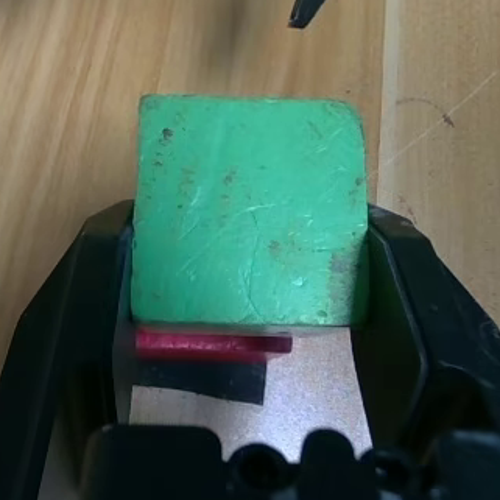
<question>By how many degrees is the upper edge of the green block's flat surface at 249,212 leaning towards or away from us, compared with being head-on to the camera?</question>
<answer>Away from us by 14 deg.</answer>
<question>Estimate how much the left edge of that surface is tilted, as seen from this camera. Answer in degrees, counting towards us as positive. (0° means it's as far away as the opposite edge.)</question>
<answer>5</answer>
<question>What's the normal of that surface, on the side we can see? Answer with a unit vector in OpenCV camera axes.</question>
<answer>x=0.08, y=-0.19, z=-0.98</answer>
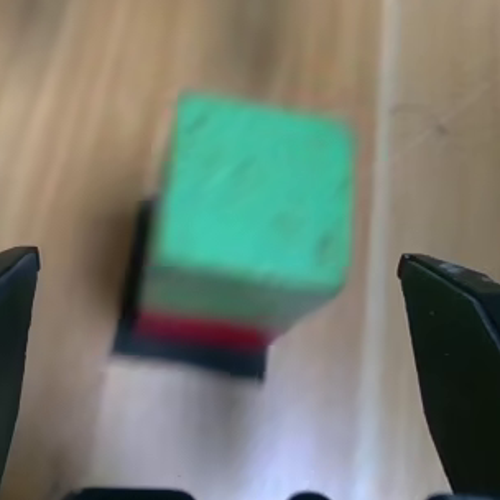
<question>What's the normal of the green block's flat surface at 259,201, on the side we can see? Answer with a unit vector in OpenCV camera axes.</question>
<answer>x=0.20, y=-0.35, z=-0.92</answer>
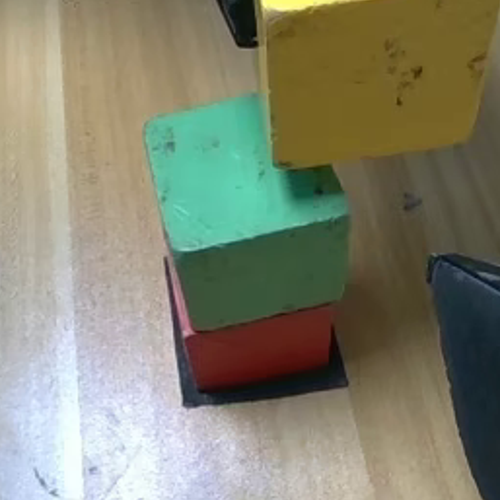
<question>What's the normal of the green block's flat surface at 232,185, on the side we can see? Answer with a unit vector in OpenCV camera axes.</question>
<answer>x=-0.05, y=-0.51, z=-0.86</answer>
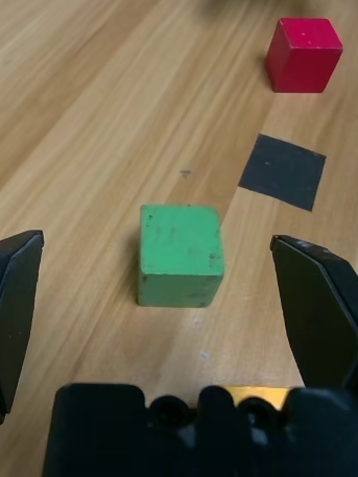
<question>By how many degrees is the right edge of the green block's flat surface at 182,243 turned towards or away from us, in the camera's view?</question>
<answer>Away from us by 8 deg.</answer>
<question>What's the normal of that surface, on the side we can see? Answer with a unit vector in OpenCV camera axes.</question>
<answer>x=0.11, y=-0.54, z=-0.83</answer>
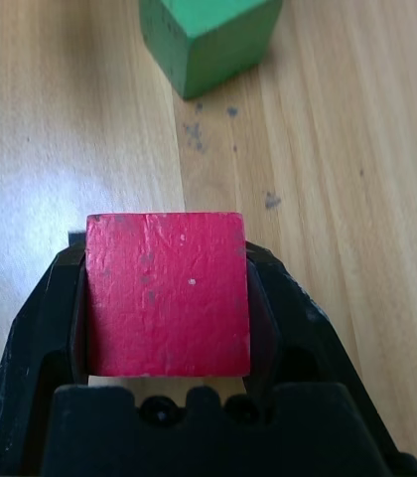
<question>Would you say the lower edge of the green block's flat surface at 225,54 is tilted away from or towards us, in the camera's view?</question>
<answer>Away from us.</answer>
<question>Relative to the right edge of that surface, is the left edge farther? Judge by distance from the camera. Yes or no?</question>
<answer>No.</answer>
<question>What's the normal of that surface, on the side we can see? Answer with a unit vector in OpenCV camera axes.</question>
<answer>x=0.51, y=0.84, z=-0.17</answer>
